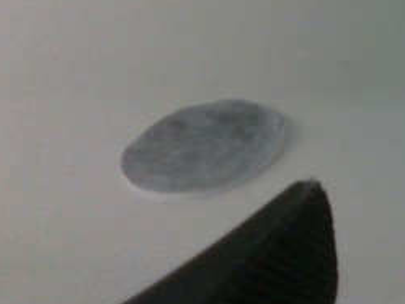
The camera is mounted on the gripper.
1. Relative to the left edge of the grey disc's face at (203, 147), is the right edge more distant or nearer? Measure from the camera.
nearer
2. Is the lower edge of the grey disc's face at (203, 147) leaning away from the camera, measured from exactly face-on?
no
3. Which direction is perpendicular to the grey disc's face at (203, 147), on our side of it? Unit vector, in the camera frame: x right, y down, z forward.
x=-0.21, y=-0.83, z=-0.52
